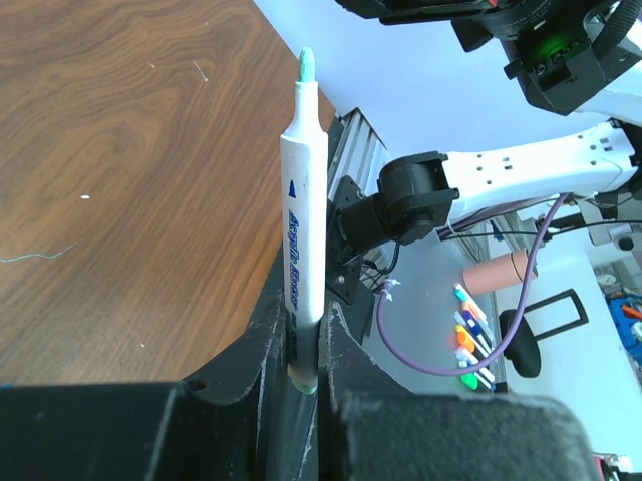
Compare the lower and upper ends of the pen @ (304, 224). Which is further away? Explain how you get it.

Ends: upper (304, 48); lower (305, 393)
Axis, lower to upper (right, down, forward): x=0.02, y=-0.90, z=-0.44
Result: Lower.

